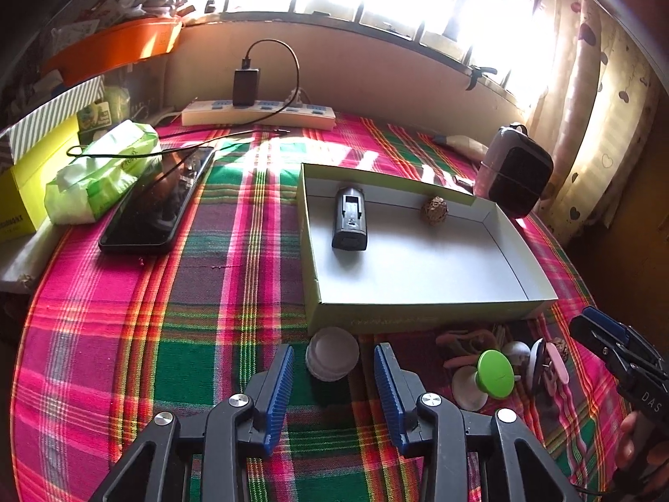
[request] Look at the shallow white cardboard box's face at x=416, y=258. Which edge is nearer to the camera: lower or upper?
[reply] Lower.
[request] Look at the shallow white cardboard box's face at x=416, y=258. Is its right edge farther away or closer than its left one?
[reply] Farther away.
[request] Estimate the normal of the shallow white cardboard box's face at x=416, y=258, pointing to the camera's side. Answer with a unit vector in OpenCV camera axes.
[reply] x=0.22, y=-0.67, z=-0.70
